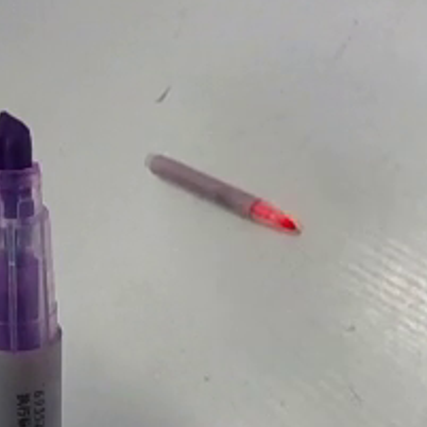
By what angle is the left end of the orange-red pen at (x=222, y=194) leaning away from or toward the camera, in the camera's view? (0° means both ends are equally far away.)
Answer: 37° away from the camera
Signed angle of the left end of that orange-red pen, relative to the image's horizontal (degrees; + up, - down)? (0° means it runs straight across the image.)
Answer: 24
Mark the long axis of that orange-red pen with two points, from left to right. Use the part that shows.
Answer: (x=146, y=160) and (x=300, y=229)
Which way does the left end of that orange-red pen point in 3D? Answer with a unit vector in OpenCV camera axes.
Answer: [-0.72, -0.35, 0.60]
